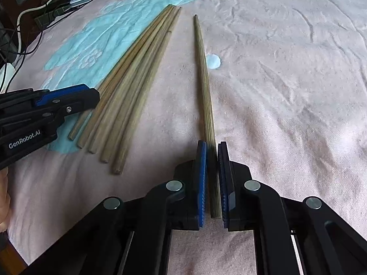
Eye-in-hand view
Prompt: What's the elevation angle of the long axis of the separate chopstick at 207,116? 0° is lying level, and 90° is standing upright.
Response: 0°

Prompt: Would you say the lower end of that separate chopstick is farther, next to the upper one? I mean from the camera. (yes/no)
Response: no

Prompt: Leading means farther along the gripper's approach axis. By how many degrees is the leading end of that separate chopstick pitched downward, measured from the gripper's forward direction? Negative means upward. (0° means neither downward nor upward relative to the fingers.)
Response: -36

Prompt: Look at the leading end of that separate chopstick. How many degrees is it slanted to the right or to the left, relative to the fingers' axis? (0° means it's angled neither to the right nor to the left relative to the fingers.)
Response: 6° left

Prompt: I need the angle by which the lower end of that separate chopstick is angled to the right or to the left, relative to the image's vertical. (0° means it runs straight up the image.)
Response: 6° right

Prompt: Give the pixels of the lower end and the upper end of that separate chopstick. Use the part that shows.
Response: 218,218 and 197,14

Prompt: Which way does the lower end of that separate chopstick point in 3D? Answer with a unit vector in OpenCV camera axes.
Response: x=0.02, y=0.88, z=-0.47

